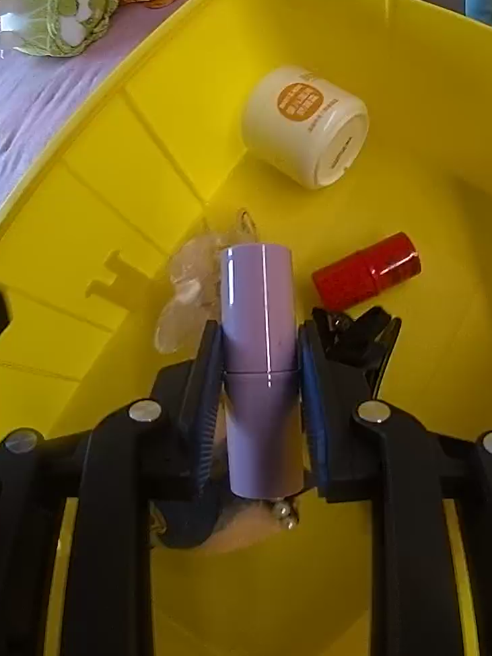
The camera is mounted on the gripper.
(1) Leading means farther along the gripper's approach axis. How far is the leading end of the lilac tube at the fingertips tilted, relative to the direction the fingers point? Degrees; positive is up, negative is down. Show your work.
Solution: Ends: upper (255, 242); lower (268, 501)
Axis, lower to upper (right, down, forward): (-0.04, -1.00, -0.01)
Fingers: (0.04, -0.48, 0.88)
Result: 62
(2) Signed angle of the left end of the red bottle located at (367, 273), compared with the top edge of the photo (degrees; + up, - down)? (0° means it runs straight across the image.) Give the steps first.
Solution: Ends: left (317, 296); right (416, 250)
Result: -25
